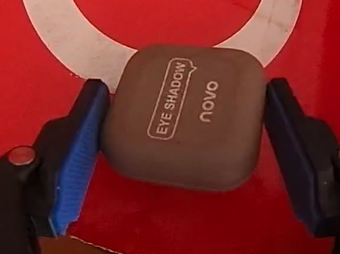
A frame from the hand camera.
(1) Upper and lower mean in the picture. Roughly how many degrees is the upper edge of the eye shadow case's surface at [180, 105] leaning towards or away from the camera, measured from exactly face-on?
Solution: 26 degrees away from the camera
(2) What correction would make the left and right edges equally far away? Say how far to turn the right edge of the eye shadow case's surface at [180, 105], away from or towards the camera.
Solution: Turn it 6 degrees away from the camera
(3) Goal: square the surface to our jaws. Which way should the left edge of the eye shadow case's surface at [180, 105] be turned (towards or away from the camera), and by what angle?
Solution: Turn it 5 degrees towards the camera
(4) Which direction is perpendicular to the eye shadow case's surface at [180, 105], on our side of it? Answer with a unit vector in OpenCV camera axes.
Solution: (-0.11, -0.39, -0.91)
